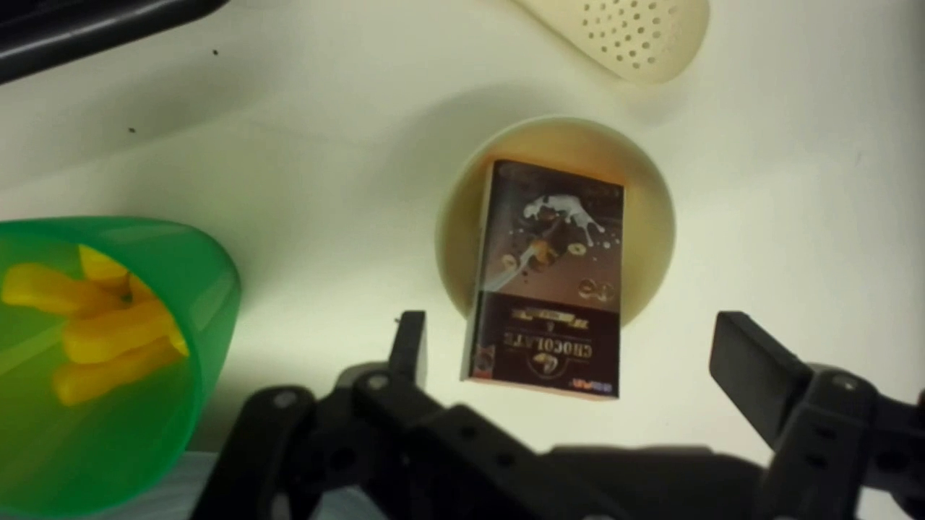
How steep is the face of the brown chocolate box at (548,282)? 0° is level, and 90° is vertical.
28°.
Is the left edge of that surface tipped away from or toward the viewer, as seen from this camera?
Toward the viewer.
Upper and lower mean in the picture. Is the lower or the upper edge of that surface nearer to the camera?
The lower edge.
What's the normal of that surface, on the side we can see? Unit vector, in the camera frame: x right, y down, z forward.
(0.10, -0.20, -0.98)
